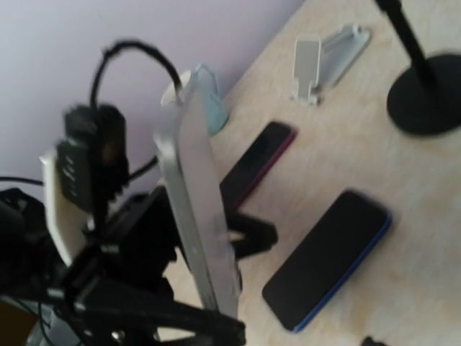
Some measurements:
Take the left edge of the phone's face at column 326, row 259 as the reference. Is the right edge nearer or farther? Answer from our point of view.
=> Nearer.
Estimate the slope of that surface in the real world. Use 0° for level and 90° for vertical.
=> 2°.
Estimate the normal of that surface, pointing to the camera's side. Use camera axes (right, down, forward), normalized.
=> x=-0.70, y=-0.53, z=-0.48
